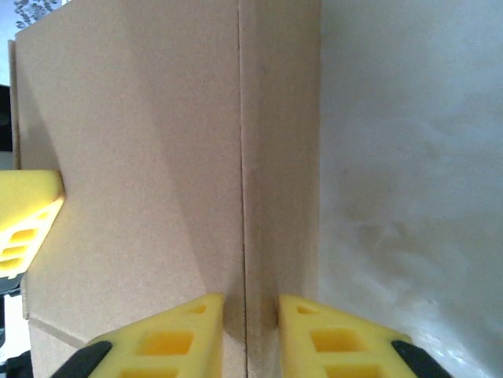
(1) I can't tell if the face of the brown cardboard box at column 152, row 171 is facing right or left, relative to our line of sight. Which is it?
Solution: Left
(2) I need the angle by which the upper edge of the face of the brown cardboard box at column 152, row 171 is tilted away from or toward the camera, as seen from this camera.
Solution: Toward by 2°
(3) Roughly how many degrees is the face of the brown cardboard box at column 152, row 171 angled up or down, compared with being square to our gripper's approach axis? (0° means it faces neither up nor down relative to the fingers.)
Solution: Up by 21°
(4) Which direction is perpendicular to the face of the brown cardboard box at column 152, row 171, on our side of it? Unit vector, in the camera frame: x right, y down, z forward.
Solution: [-0.55, 0.06, -0.83]
